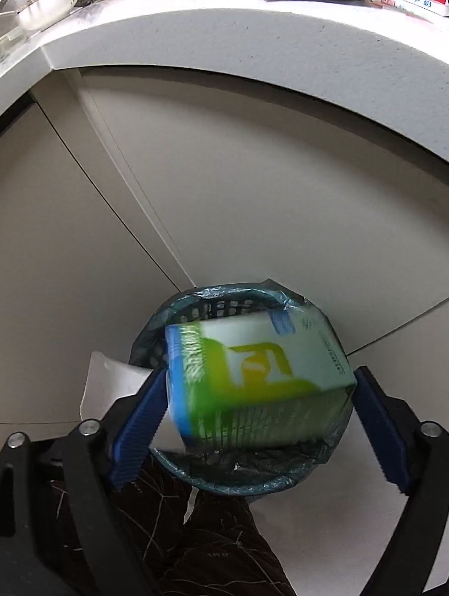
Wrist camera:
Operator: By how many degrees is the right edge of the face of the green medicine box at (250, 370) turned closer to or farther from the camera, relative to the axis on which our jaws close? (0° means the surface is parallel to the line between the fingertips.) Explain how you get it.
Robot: Normal (right, down, forward): (-0.05, -0.65, -0.76)
Line between the fingertips: (0.99, 0.00, -0.13)
Result: 3 degrees farther
